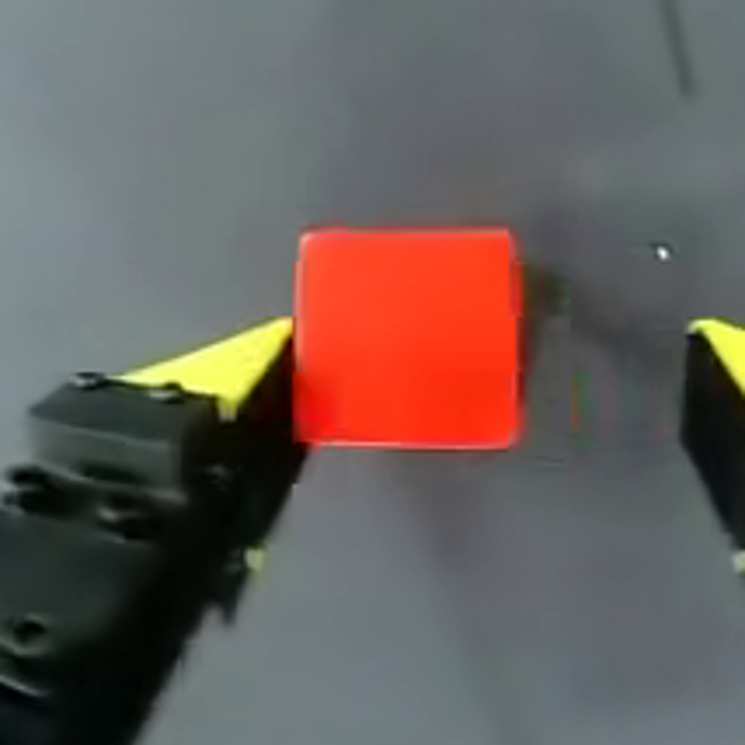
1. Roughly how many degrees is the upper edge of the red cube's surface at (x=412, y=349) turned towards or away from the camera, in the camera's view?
1 degree away from the camera.
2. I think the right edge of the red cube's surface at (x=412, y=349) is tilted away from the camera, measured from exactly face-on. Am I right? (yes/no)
No.
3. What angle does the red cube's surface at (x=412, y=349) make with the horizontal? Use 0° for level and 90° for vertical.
1 degree.
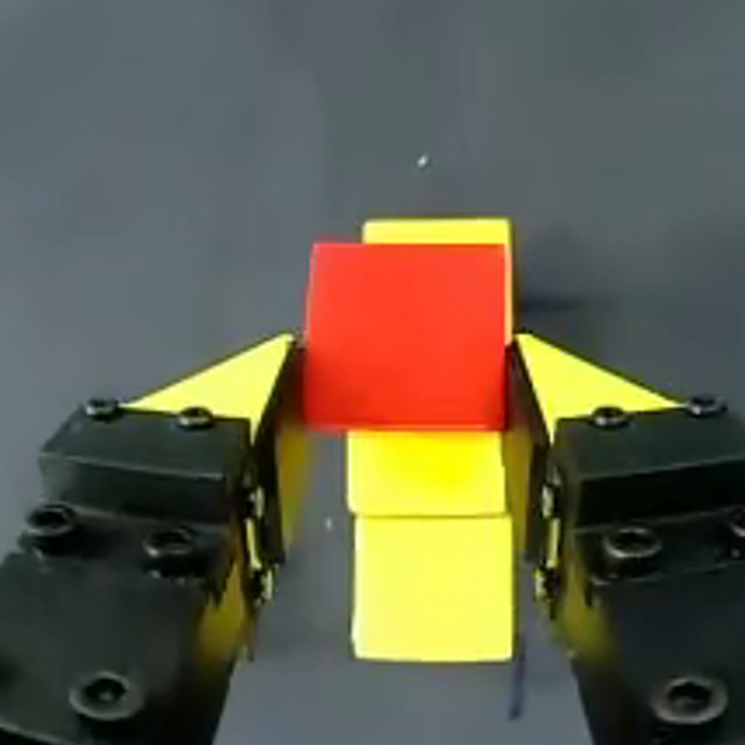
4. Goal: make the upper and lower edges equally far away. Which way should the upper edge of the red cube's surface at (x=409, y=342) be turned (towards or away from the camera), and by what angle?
Turn it 10 degrees towards the camera.
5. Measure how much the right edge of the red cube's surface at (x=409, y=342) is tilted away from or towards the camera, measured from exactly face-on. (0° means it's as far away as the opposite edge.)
3 degrees towards the camera.
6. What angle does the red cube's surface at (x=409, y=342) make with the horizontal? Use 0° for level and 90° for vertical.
4 degrees.
